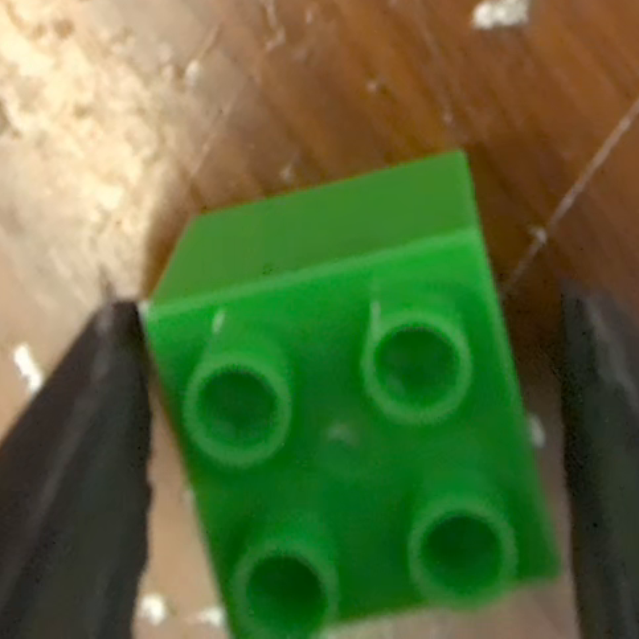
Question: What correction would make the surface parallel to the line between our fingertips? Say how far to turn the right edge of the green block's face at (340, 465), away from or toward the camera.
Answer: turn it away from the camera by 2°

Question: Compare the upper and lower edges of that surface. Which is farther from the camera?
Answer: lower

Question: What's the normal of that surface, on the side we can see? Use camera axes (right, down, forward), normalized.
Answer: (-0.06, 0.45, -0.89)

